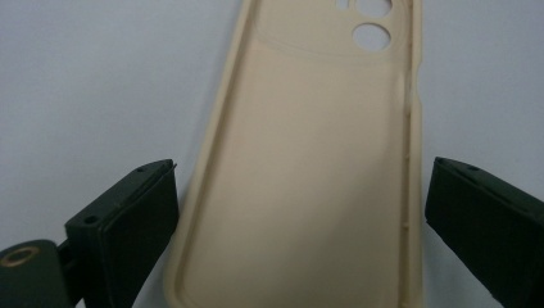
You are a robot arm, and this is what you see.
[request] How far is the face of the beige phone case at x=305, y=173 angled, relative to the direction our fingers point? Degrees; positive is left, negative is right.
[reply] 0
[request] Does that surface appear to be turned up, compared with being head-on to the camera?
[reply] yes
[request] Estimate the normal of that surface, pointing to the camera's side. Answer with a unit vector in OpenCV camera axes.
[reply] x=0.00, y=-0.32, z=-0.95
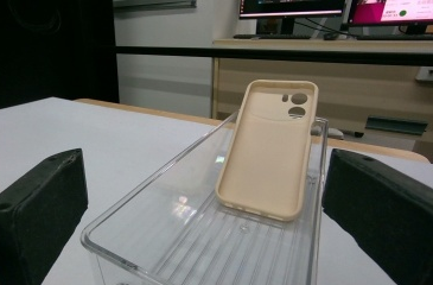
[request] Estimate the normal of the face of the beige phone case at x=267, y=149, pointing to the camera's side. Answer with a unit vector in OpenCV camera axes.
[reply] x=-0.13, y=-0.58, z=-0.80
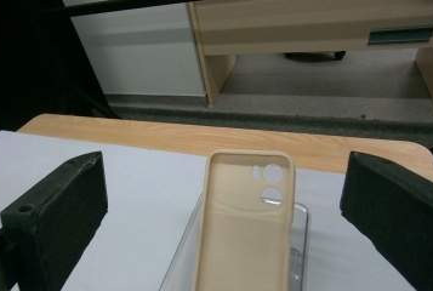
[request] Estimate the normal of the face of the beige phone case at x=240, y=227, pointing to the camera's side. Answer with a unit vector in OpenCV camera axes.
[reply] x=-0.24, y=-0.28, z=-0.93
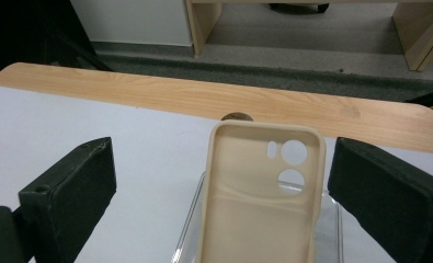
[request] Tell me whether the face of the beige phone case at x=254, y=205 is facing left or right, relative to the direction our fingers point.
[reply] left
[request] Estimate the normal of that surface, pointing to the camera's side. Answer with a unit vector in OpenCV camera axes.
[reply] x=-0.16, y=-0.13, z=-0.98
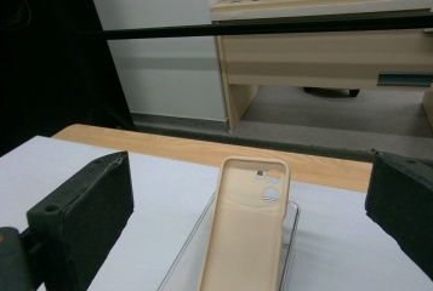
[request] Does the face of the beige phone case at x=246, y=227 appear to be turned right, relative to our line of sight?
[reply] no
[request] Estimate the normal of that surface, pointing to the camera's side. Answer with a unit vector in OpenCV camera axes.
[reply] x=-0.29, y=-0.39, z=-0.87
